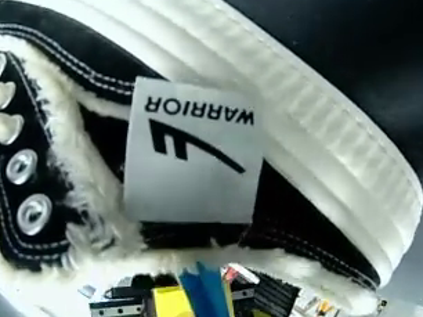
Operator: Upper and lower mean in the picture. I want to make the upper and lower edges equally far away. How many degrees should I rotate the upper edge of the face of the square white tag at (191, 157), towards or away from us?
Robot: Turn it towards us by 3 deg
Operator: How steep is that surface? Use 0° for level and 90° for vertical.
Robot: 81 deg
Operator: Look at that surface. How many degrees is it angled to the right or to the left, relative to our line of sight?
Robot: To the right by 5 deg
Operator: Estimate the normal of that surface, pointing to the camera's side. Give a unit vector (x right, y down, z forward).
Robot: (0.16, -0.04, -0.99)
